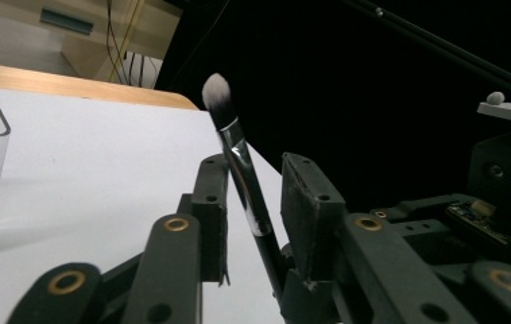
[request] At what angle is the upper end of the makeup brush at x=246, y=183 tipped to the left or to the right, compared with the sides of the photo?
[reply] Left by 19°.
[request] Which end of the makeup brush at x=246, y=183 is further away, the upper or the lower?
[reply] Lower.
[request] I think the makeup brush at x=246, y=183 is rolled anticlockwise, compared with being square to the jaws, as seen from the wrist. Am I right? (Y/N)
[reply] Y
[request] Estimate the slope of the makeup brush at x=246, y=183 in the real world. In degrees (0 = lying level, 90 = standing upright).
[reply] 43°.
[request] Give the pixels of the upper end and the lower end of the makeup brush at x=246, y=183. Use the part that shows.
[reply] x=210, y=75 and x=285, y=299
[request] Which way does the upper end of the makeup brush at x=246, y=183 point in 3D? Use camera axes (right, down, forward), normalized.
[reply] (-0.27, -0.87, -0.40)
